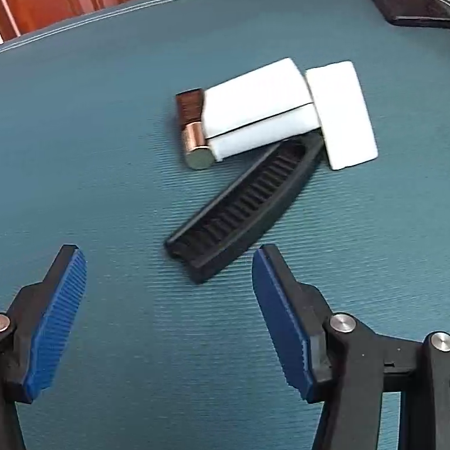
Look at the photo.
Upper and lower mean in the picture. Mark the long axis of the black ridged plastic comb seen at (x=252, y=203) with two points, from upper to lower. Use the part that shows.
(x=319, y=133) and (x=182, y=271)
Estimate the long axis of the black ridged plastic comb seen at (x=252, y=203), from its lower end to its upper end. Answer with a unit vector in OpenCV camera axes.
(0.68, -0.66, 0.33)
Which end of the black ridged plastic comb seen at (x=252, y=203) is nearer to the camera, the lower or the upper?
lower
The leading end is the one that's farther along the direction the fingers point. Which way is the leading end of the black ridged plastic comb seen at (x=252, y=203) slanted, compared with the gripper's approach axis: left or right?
right
